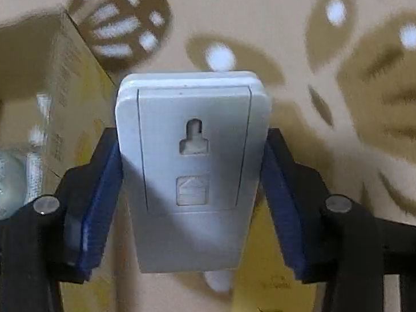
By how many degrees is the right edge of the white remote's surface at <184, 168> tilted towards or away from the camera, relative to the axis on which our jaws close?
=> away by 2 degrees
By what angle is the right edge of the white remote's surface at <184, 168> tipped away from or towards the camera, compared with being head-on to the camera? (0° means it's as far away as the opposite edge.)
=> away by 2 degrees
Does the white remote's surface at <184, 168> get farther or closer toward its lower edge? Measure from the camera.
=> farther
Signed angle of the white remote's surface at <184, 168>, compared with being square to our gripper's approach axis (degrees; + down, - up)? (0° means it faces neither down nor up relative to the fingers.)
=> 2
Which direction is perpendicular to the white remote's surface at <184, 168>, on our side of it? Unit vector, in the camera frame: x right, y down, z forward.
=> x=0.09, y=0.56, z=-0.82
